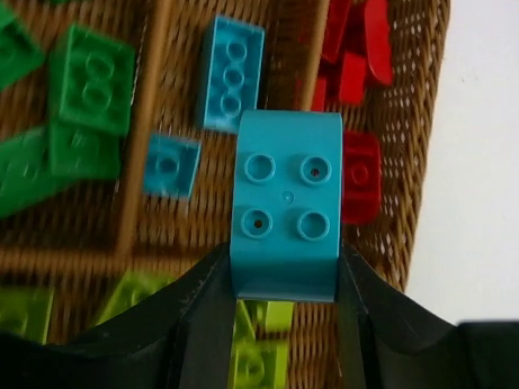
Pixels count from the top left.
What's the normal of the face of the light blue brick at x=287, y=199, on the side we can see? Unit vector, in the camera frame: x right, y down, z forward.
(-0.13, -0.13, -0.98)
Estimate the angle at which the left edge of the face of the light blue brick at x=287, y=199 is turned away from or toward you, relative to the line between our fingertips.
2° away from me
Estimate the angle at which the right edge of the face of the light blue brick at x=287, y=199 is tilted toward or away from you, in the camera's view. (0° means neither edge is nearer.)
4° toward me
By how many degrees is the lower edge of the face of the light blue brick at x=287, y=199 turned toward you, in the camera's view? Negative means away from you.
7
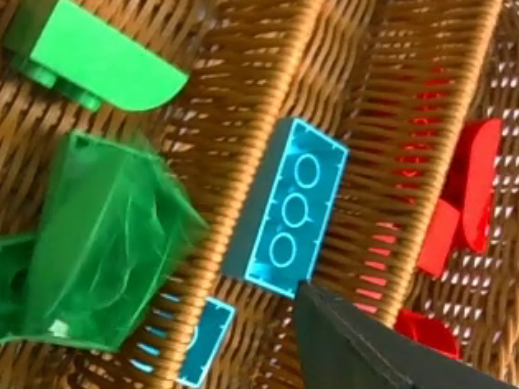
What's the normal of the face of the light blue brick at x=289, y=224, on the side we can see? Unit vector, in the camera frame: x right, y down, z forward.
(0.56, -0.01, -0.83)
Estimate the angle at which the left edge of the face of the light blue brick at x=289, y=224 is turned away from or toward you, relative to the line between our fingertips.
26° toward me
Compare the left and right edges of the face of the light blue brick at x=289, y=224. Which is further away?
the right edge
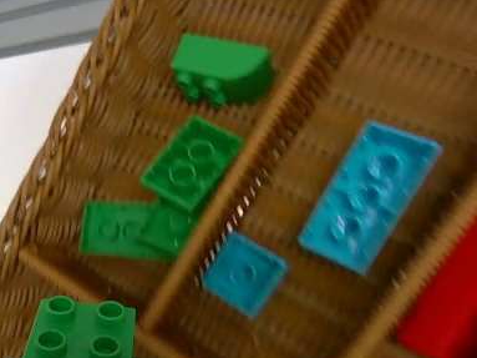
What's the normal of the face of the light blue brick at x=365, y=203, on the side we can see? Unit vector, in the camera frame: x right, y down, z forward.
(-0.20, -0.32, -0.93)
